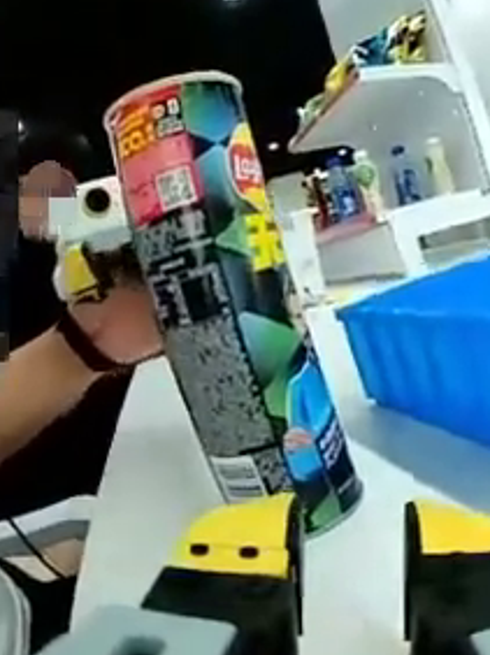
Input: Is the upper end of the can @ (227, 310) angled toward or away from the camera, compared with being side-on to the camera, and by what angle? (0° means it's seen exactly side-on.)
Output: 5 degrees toward the camera.
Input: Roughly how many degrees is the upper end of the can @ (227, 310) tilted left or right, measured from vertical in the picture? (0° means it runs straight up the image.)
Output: 18 degrees left.
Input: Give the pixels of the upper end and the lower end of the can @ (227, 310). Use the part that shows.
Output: (165, 78) and (313, 533)
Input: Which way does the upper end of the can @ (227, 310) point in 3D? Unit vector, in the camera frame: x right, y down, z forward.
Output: x=-0.31, y=-0.94, z=-0.11
